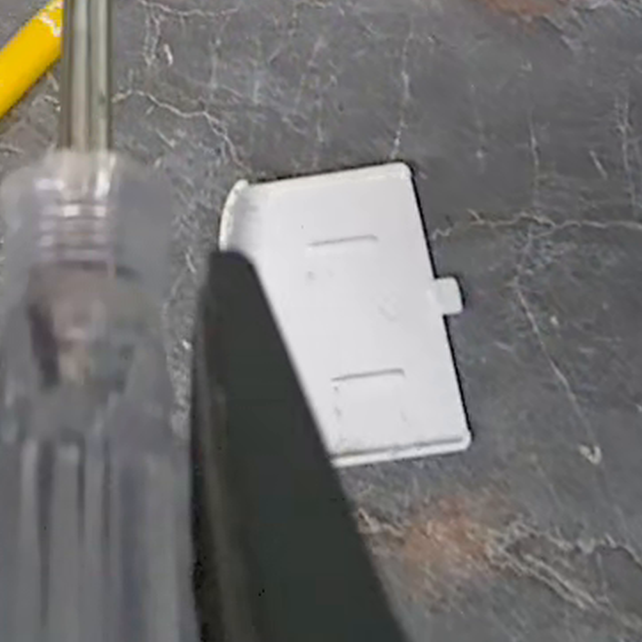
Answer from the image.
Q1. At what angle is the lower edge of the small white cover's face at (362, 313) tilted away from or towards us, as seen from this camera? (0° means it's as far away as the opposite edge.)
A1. 5 degrees towards us.

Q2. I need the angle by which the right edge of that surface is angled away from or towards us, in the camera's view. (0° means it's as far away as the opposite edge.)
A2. 5 degrees away from us.

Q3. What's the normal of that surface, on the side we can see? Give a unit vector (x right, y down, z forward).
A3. [0.05, -0.09, -0.99]

